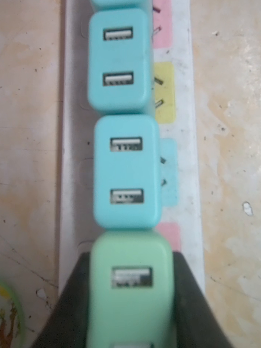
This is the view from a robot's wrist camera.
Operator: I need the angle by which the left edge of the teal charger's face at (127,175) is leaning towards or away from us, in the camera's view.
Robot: Away by 4 deg.
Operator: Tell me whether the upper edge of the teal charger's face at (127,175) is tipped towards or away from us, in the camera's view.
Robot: Away.
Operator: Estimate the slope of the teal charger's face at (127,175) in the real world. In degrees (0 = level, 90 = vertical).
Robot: 11 deg.
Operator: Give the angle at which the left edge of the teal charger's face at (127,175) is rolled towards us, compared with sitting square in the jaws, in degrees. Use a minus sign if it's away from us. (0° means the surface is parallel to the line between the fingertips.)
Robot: -3
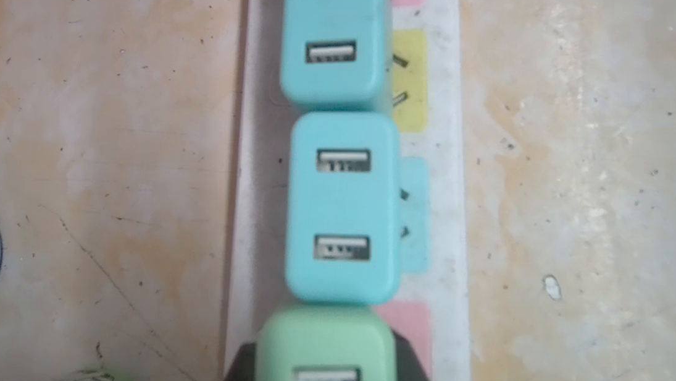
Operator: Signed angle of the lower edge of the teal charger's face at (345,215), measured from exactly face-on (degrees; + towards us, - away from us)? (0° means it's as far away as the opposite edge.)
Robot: 1
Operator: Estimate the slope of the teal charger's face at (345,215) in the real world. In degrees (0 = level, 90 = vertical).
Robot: 3 deg.
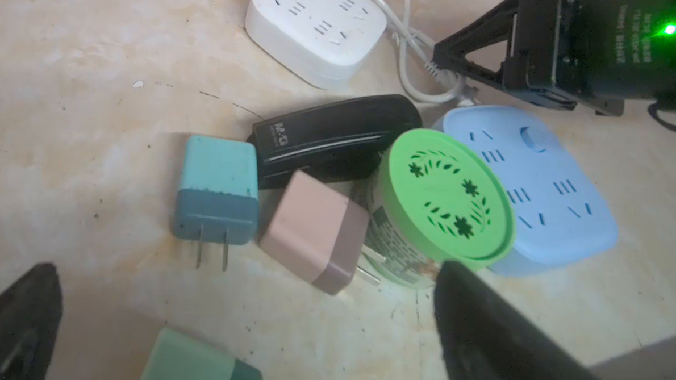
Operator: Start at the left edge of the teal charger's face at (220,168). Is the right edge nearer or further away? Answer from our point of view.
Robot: Further away.
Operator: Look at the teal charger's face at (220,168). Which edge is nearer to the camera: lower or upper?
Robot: Lower.
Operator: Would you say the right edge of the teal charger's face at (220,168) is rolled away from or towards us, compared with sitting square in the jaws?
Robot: Away.
